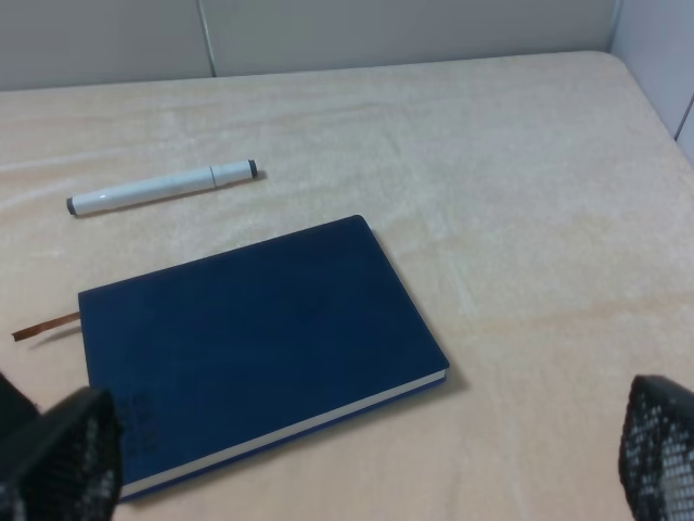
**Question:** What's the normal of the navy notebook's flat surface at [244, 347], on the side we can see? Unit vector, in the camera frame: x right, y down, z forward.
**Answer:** [-0.03, -0.67, -0.74]

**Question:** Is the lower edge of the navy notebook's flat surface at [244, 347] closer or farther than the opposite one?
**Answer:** Closer

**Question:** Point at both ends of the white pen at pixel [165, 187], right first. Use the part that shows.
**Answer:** [256, 167] and [67, 208]

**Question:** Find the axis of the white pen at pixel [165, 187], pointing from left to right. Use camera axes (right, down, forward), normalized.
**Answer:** [0.95, -0.24, 0.18]

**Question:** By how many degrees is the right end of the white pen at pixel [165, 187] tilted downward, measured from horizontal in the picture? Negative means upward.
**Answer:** -12

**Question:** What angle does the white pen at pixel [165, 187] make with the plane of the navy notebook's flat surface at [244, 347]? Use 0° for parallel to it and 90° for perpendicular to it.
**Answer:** 0 degrees

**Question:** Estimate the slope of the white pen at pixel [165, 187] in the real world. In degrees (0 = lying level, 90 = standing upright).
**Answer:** 0 degrees

